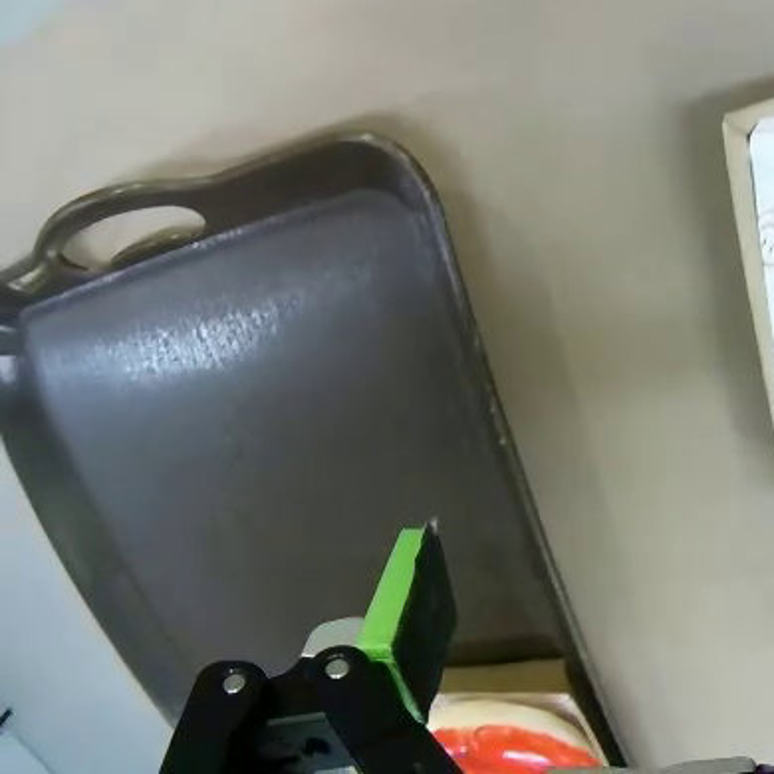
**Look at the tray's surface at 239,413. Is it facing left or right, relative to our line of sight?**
Left

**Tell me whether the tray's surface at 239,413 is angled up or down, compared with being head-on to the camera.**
Down

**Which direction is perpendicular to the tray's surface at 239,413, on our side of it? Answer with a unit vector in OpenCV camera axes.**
x=-0.38, y=0.39, z=-0.84

